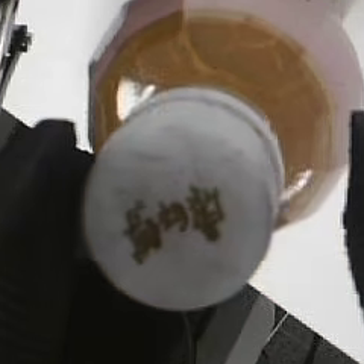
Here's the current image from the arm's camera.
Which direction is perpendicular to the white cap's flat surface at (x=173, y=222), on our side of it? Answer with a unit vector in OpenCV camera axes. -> [-0.13, 0.35, -0.93]
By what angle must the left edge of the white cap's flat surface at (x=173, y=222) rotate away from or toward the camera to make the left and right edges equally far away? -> turn it 9 degrees toward the camera
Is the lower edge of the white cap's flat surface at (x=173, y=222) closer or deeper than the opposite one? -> deeper
